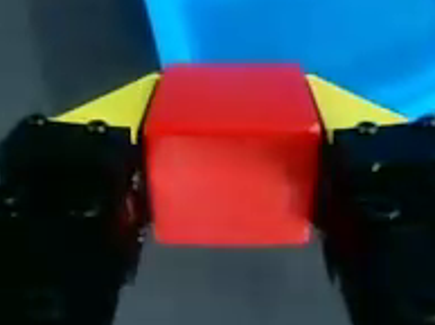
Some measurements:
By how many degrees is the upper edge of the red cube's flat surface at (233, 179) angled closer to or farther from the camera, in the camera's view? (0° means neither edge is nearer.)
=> 34° closer
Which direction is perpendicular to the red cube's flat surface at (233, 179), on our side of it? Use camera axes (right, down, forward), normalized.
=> x=-0.01, y=0.53, z=-0.85
